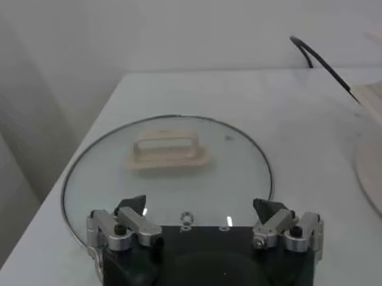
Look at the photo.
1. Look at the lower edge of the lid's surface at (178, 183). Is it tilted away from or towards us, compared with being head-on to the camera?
towards
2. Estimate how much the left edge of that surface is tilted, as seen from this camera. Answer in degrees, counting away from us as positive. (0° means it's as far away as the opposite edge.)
5
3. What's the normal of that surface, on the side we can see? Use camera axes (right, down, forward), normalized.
x=-0.04, y=-0.78, z=-0.63
